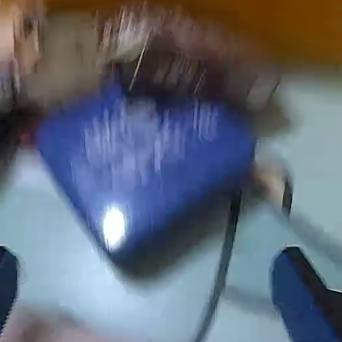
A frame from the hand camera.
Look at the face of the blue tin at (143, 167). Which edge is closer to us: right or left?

the right edge

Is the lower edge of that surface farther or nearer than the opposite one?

nearer

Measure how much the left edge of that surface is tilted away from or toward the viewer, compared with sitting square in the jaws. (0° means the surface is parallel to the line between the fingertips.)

away from the viewer by 11 degrees

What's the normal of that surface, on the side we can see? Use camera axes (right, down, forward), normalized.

[-0.13, -0.53, -0.84]

